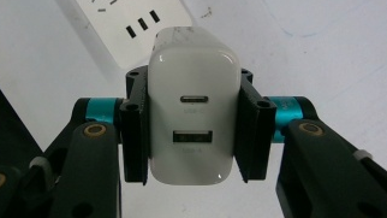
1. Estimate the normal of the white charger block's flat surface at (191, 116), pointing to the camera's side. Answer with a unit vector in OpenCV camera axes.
(0.11, 0.40, -0.91)
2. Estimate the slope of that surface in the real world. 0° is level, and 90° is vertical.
12°
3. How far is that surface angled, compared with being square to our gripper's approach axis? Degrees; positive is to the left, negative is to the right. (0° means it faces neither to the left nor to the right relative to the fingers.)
1
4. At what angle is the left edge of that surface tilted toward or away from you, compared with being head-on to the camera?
toward by 7°
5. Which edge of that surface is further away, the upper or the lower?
lower
